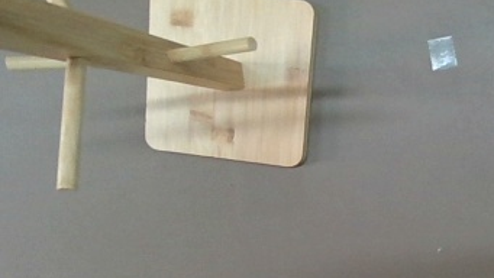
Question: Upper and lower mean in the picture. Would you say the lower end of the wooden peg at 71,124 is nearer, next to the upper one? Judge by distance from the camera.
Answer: yes

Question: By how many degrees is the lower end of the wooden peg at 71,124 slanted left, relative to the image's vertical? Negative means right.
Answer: 4

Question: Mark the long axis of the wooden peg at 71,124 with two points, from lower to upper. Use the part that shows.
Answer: 66,189 and 76,58

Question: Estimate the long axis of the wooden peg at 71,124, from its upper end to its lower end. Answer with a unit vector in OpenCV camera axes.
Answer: x=-0.03, y=0.94, z=-0.35

